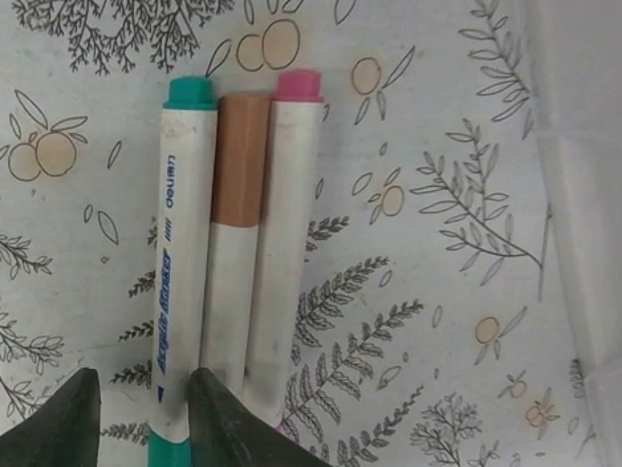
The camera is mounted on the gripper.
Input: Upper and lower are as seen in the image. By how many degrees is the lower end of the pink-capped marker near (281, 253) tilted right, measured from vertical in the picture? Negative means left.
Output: -6
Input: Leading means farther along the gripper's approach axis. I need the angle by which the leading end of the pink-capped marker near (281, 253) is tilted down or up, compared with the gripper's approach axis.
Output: 61° up
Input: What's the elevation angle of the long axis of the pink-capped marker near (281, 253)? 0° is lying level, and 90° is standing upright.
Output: 1°
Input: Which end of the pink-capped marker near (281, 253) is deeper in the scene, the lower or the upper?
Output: the lower end
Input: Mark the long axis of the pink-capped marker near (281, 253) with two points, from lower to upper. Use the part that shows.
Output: (262, 425) and (301, 70)
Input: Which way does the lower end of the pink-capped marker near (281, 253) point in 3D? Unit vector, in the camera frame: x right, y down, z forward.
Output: (-0.10, 0.97, 0.22)
